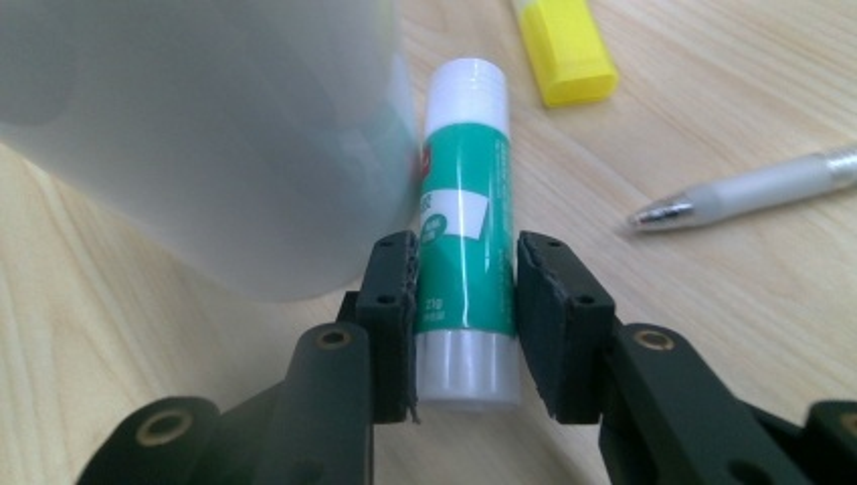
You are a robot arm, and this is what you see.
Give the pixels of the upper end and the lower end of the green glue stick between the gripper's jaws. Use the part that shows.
(463, 59) and (469, 409)
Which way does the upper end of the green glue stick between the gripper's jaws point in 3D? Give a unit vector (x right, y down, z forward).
[0.02, -0.90, 0.43]
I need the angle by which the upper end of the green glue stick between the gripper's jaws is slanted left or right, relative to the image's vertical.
1 degree left.
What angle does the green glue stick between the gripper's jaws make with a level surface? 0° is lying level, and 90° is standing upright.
1 degree.
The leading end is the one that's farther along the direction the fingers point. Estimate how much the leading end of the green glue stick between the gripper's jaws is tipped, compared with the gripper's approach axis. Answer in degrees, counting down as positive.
-47
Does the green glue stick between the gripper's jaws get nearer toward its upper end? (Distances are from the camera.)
No.
